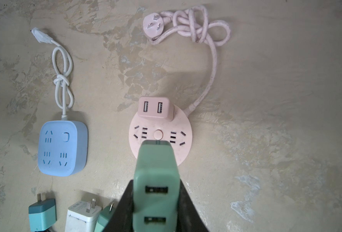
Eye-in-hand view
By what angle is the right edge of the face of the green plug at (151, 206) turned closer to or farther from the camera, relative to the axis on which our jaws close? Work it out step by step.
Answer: Normal (right, down, forward): (0.12, 0.17, -0.98)
Line between the fingertips: (0.99, 0.00, 0.14)
Result: 1 degree closer
